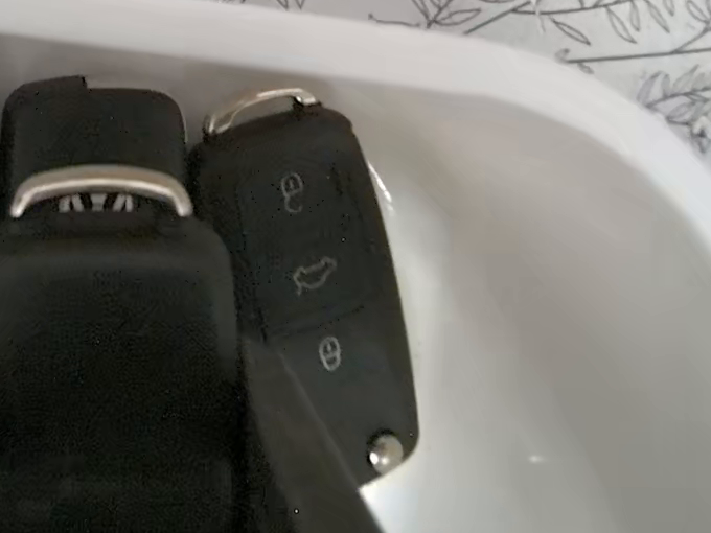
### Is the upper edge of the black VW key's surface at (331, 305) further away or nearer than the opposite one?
Nearer.

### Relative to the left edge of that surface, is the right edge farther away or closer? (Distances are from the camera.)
Farther away.

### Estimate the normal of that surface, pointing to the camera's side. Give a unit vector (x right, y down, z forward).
x=0.51, y=0.31, z=-0.80

